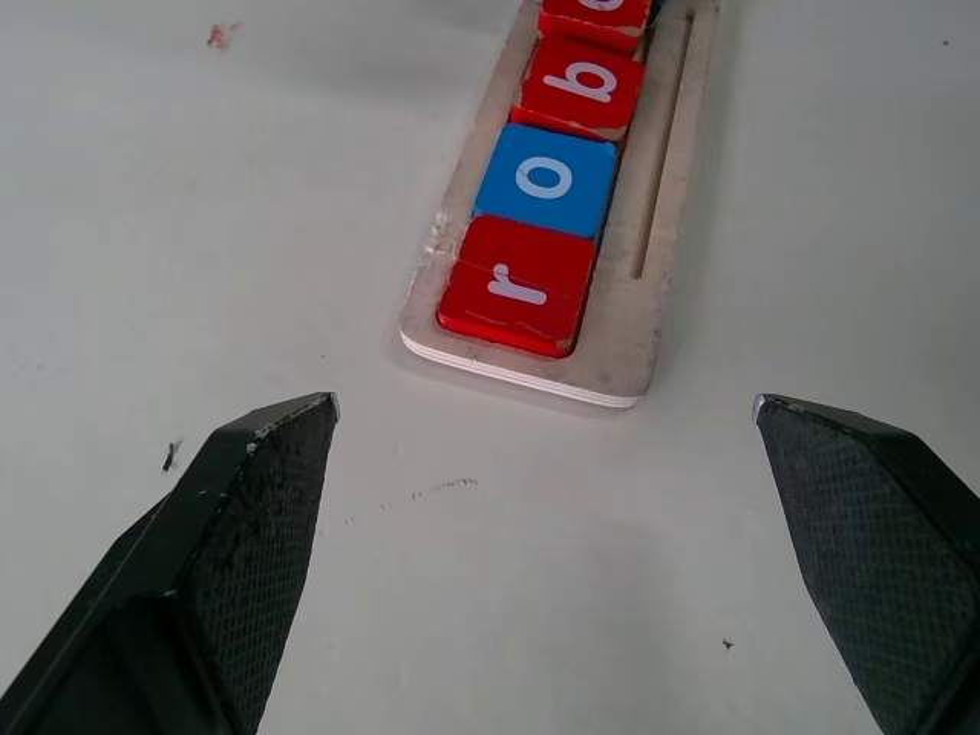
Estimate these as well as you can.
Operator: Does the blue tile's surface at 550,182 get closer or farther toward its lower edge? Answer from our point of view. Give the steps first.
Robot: Normal (right, down, forward): x=0.03, y=-0.40, z=-0.92
Result: closer
